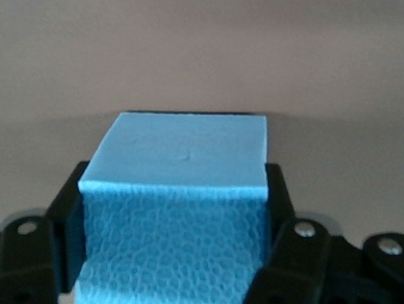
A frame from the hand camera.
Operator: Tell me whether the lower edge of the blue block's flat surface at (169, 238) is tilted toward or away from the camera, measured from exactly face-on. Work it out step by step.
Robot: Normal (right, down, forward): [-0.06, 0.34, -0.94]
Result: Away
